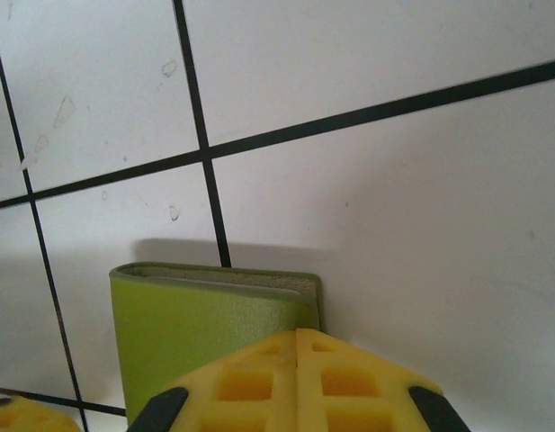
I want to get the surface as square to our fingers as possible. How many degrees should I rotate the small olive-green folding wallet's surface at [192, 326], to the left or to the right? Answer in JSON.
{"turn": "right", "degrees": 24}
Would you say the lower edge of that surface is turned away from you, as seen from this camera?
Yes
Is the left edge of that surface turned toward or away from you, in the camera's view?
Away
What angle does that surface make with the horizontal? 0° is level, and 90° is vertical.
1°
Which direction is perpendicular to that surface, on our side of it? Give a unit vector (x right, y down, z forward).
(-0.42, 0.15, -0.90)
